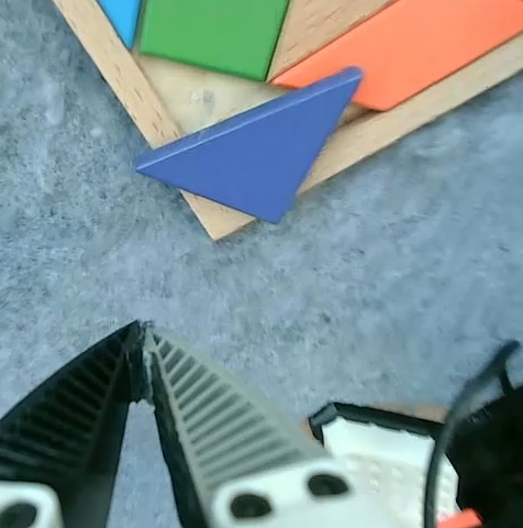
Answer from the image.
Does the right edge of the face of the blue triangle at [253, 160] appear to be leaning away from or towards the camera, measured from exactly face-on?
Away.
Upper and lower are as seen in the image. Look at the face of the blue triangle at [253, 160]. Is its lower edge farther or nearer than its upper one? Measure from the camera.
Farther.
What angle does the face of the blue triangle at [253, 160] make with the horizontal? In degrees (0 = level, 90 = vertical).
9°.
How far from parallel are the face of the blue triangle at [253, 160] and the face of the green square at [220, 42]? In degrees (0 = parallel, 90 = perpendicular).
10°.
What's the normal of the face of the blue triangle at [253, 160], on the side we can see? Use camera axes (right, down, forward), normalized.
[0.13, 0.62, -0.78]
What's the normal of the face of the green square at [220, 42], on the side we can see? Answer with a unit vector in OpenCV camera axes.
[0.17, 0.47, -0.87]
